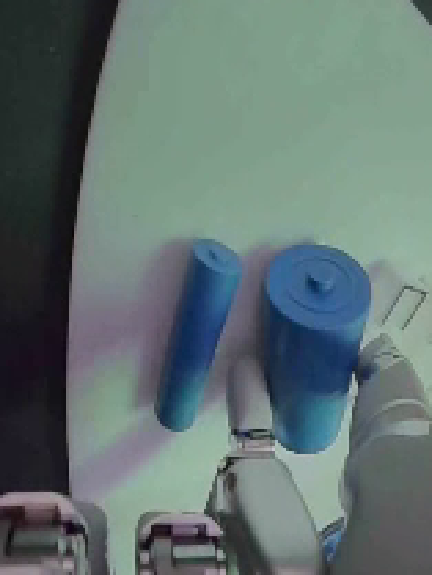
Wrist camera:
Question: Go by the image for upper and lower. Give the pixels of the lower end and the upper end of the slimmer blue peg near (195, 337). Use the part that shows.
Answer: (172, 430) and (221, 244)

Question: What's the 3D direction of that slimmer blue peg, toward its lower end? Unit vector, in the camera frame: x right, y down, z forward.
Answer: x=-0.30, y=0.83, z=0.46

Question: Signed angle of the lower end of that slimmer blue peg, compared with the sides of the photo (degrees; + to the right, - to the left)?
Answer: -15

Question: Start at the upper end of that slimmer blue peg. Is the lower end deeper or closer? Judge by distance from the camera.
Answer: Deeper.

